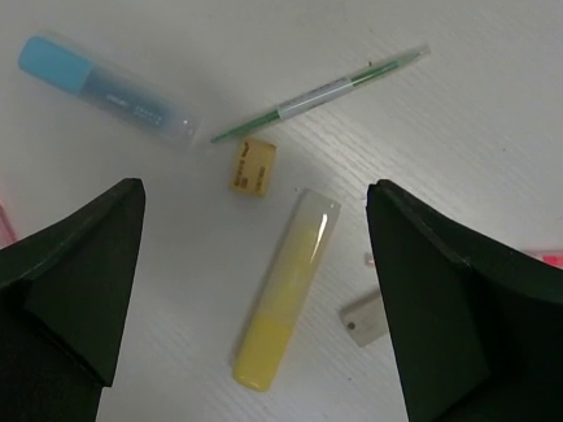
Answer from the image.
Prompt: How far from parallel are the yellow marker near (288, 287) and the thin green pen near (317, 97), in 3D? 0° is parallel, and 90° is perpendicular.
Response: 44°.

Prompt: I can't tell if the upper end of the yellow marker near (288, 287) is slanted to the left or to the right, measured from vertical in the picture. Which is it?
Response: Right.

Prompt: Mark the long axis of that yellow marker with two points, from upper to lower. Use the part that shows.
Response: (324, 195) and (248, 387)

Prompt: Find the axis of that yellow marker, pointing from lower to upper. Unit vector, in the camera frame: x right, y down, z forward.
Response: [0.38, -0.92, 0.02]

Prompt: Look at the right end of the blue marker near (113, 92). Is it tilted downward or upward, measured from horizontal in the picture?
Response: Down.

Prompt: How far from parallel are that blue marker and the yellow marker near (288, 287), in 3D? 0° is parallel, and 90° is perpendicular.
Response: 88°.

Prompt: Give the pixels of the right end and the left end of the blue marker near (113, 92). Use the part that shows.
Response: (196, 132) and (22, 48)

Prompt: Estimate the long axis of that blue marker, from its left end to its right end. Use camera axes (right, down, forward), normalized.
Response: [0.90, 0.41, 0.16]

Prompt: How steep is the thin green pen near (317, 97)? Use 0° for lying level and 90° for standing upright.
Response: 1°.

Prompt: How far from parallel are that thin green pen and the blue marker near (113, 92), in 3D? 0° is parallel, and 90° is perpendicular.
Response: 49°.

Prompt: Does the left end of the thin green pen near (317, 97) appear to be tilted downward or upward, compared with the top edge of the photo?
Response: Down.

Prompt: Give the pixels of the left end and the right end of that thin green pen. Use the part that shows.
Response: (211, 143) and (429, 48)

